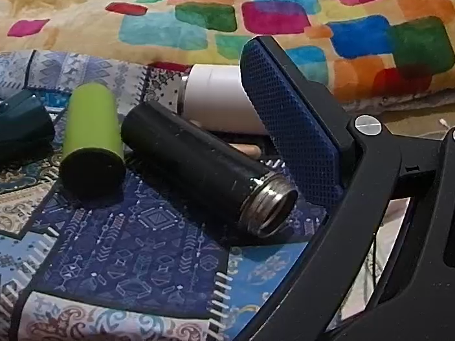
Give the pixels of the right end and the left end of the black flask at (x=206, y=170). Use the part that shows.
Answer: (x=285, y=220) and (x=127, y=114)
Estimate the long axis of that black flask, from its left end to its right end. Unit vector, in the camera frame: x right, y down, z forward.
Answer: (0.72, 0.49, -0.49)
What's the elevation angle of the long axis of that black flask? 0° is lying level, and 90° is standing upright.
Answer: 2 deg.
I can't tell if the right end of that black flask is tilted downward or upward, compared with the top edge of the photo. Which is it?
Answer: Down.
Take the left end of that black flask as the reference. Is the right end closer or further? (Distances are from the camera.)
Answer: Closer.
